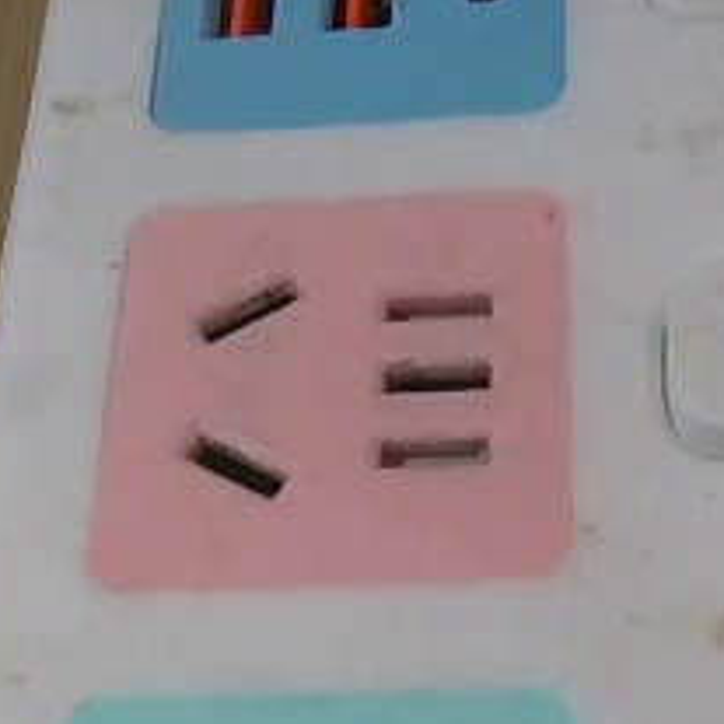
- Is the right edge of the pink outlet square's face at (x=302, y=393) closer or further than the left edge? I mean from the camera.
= Closer.
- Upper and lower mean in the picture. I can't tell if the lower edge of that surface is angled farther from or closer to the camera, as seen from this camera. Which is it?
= Closer to the camera.
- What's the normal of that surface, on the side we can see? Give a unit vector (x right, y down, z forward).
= (-0.16, -0.62, -0.77)
